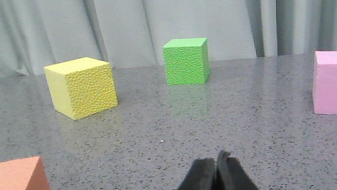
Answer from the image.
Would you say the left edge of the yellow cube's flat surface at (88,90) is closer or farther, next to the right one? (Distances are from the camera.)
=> Closer
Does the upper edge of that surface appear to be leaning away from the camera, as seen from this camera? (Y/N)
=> N
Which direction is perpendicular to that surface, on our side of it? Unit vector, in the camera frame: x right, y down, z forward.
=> x=0.62, y=0.20, z=-0.76
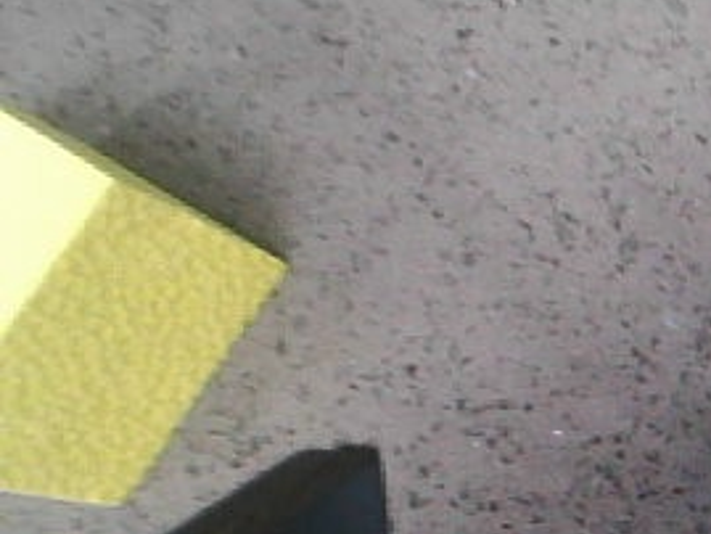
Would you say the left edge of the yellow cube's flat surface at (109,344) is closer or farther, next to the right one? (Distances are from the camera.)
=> Closer
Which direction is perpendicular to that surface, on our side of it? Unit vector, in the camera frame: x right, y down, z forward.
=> x=0.73, y=0.47, z=-0.51
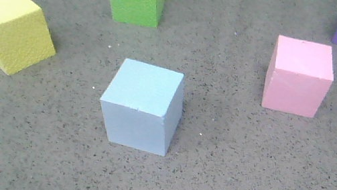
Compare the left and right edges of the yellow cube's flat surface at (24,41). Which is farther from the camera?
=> Right
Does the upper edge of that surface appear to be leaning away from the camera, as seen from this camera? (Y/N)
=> N
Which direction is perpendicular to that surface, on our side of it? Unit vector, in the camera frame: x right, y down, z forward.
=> x=0.70, y=0.52, z=-0.49
